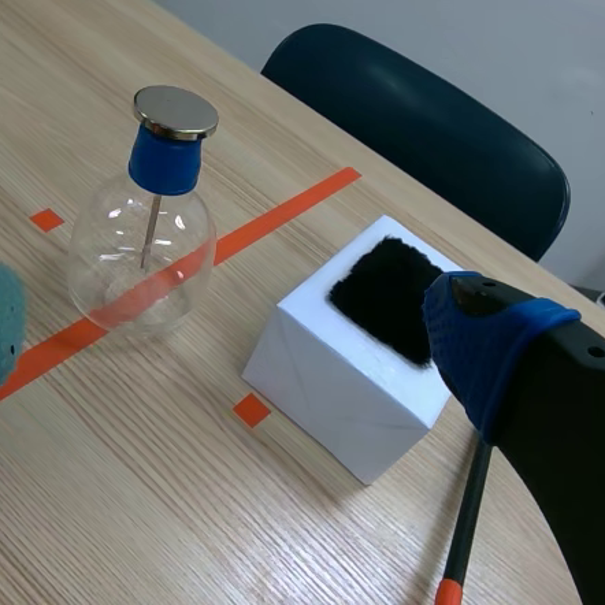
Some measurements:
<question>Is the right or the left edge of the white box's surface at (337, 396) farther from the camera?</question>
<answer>The left edge</answer>
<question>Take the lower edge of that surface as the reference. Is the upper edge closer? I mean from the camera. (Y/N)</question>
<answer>Y</answer>
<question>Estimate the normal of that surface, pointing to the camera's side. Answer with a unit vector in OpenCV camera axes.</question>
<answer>[-0.53, 0.46, -0.71]</answer>
